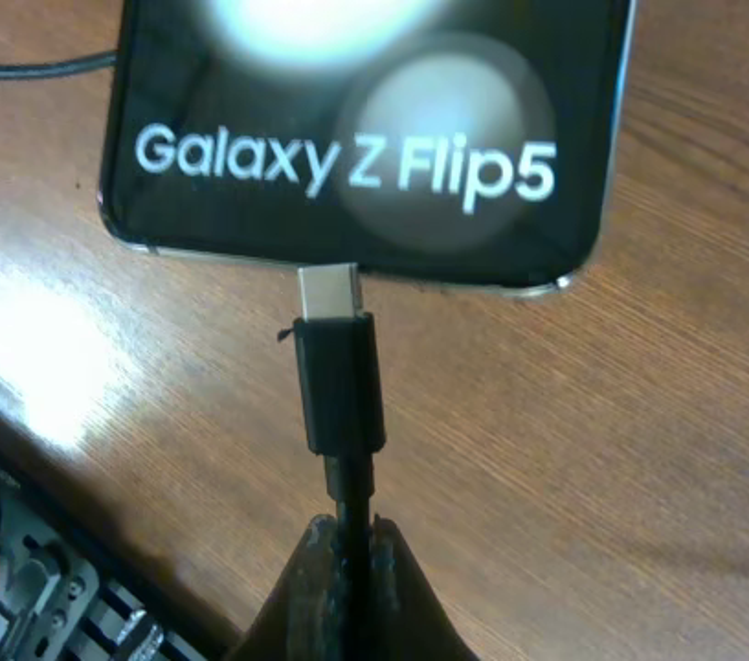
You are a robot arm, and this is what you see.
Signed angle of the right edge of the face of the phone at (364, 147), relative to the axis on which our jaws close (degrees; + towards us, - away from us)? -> 12
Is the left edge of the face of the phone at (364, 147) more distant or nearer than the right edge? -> more distant
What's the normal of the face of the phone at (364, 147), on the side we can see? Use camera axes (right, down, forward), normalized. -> (-0.19, 0.00, -0.98)
